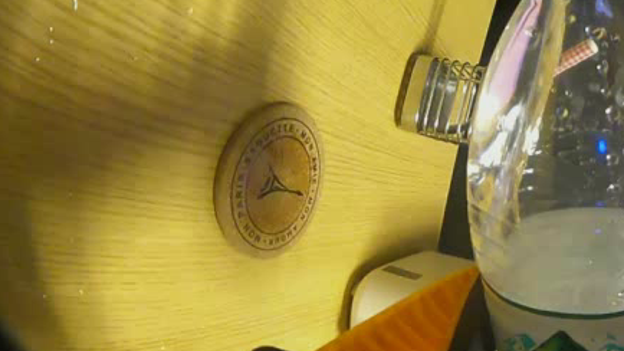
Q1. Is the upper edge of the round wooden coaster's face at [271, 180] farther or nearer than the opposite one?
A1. nearer

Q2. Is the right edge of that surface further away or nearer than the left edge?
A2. further away

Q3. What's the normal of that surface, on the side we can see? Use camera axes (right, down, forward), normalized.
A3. [0.81, 0.15, -0.57]

